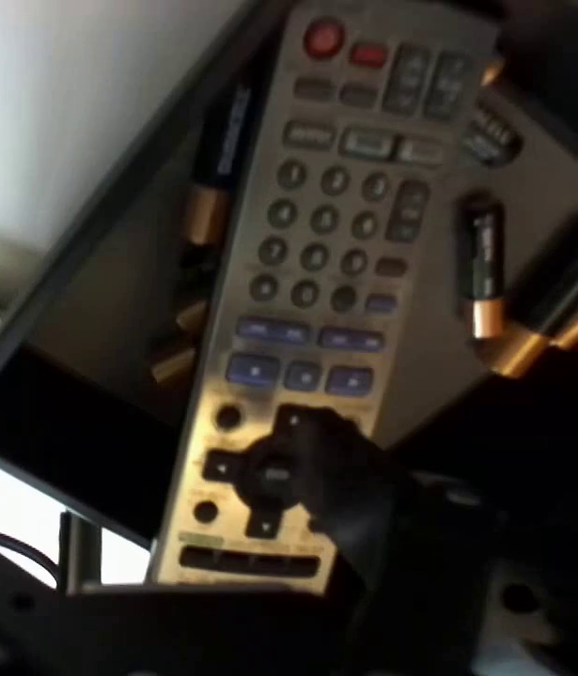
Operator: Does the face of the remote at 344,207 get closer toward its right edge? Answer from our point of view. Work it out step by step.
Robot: Normal (right, down, forward): (0.42, 0.28, -0.86)
Result: No
